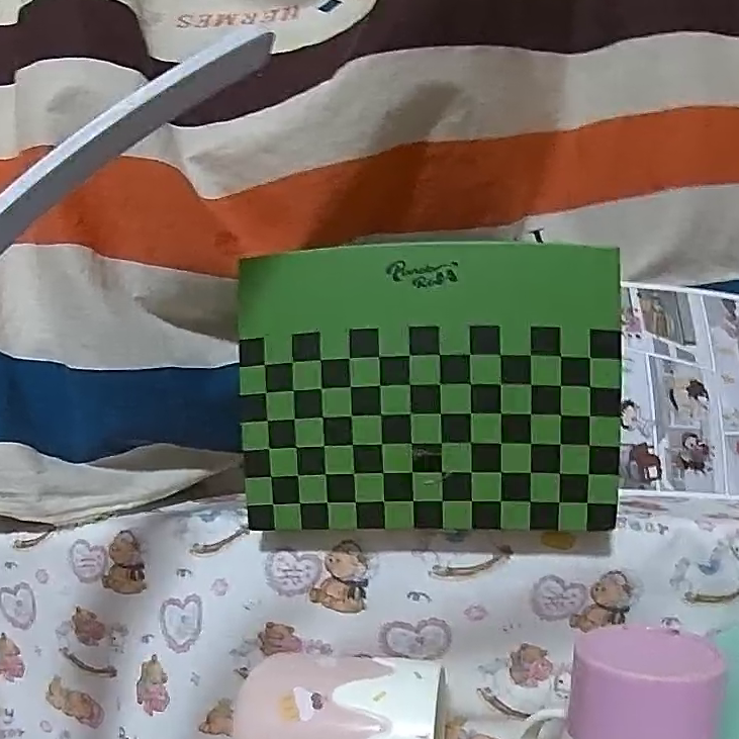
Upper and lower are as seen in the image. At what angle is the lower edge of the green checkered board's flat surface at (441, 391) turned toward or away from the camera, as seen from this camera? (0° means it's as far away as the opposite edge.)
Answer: 0°.
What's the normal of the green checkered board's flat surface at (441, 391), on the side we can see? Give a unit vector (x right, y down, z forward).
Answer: [-0.15, -0.03, -0.99]
